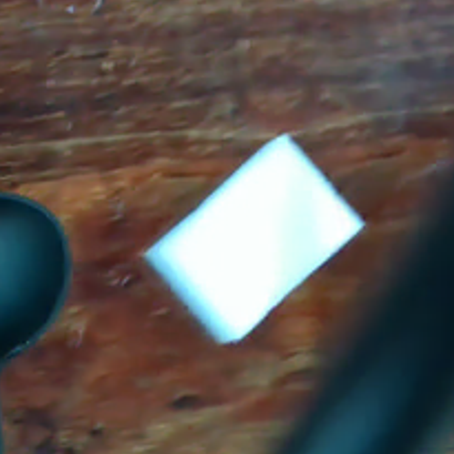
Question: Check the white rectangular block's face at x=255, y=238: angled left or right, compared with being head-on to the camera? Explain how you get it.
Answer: Normal (right, down, forward): [0.34, -0.12, -0.93]
Result: Right

